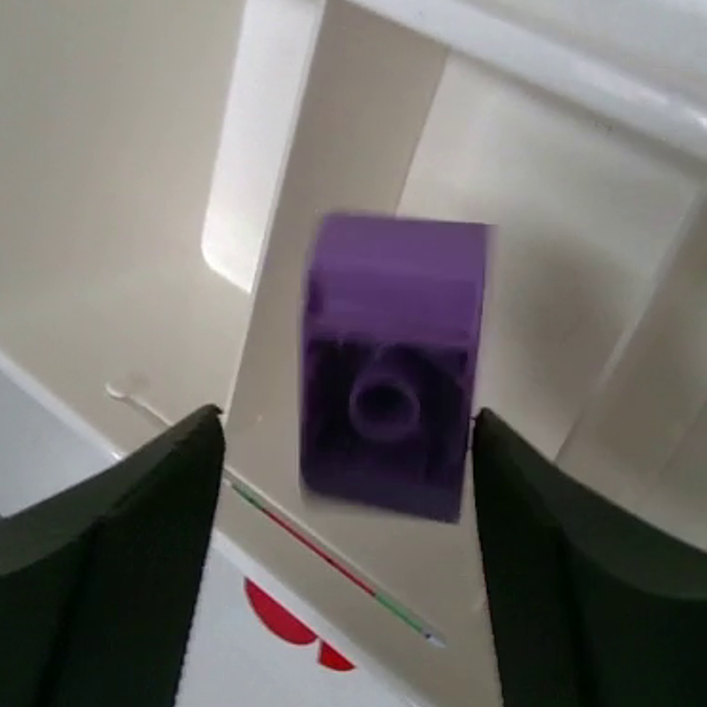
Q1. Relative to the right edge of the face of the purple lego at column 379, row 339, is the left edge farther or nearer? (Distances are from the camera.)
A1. farther

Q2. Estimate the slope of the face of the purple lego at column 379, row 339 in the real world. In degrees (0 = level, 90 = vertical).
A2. 18 degrees

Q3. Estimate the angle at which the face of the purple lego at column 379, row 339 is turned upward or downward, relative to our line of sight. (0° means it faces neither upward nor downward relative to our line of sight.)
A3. 20 degrees downward

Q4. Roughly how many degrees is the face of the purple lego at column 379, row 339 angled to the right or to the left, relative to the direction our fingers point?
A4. 17 degrees to the left

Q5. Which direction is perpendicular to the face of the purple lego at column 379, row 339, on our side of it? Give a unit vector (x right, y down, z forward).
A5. (-0.28, 0.35, -0.89)

